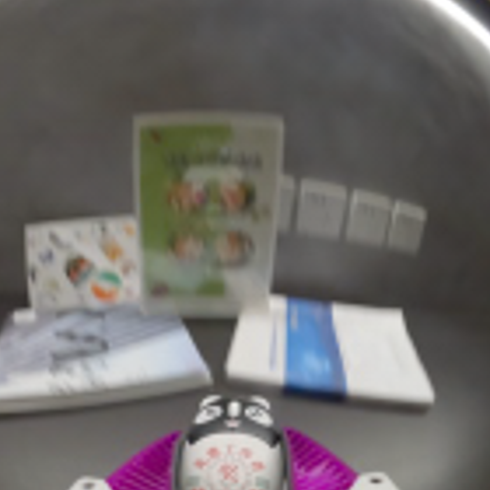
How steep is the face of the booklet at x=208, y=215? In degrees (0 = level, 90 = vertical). 89°.
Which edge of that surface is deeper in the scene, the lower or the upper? The lower edge.
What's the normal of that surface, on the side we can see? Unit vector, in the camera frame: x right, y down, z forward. x=0.11, y=0.29, z=-0.95
